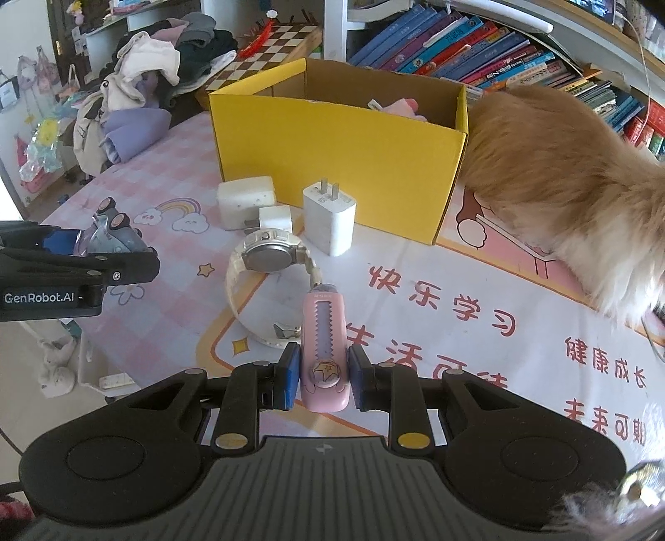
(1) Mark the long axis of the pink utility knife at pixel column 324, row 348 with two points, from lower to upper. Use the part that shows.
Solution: column 326, row 413 and column 321, row 283
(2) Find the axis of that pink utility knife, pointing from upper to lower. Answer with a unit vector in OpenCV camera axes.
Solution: x=0.05, y=0.75, z=-0.66
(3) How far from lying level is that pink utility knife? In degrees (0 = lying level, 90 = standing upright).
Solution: 0 degrees
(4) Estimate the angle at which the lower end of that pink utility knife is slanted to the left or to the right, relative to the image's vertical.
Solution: right by 2 degrees
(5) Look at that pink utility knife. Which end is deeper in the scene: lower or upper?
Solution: upper
